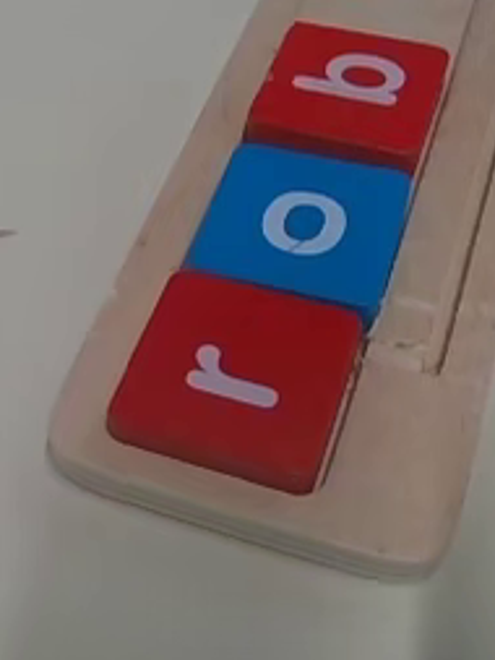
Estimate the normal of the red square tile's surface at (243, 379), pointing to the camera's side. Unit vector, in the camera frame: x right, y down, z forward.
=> [0.05, -0.60, -0.80]
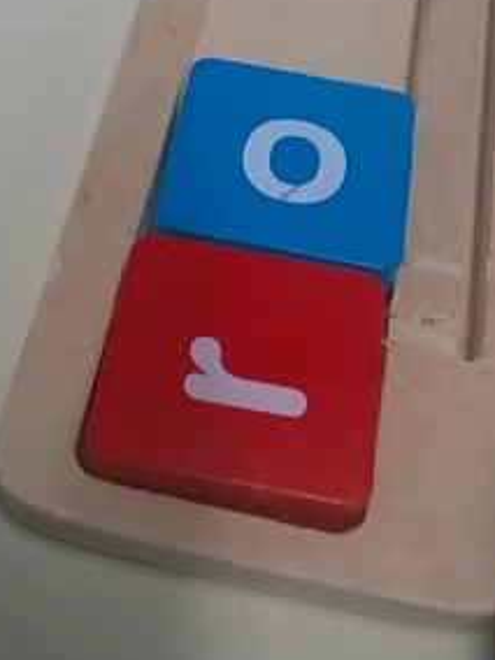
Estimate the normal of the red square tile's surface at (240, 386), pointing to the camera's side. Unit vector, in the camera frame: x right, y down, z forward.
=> [0.15, -0.51, -0.85]
